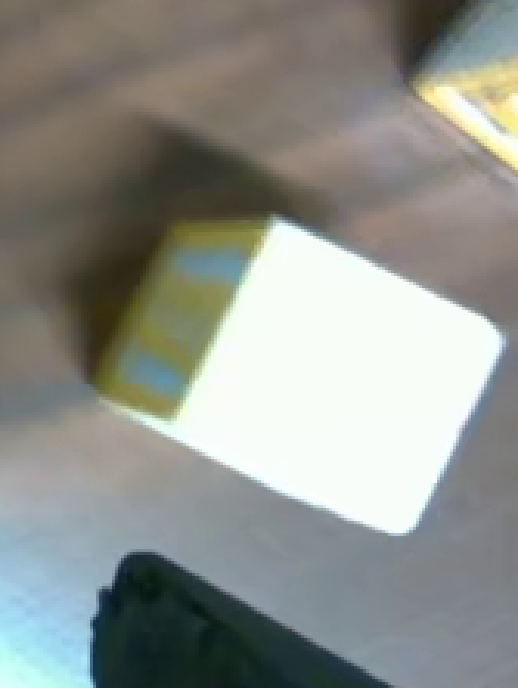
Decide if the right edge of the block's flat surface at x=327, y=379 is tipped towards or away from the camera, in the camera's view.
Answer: Away.
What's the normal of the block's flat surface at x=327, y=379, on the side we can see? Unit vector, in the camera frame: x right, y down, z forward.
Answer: [0.40, 0.03, -0.91]
